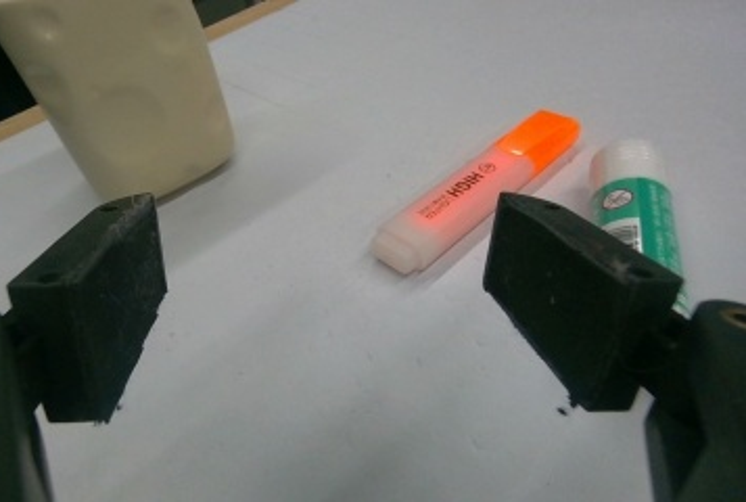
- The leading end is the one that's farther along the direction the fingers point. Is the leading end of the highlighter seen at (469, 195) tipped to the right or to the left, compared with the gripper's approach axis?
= To the right
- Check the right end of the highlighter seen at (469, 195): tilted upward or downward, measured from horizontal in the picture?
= Upward
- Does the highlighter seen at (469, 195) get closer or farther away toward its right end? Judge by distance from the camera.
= Farther away
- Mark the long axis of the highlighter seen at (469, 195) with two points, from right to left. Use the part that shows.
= (571, 115) and (382, 264)
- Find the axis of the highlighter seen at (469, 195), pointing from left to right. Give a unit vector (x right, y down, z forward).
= (0.71, -0.55, 0.45)
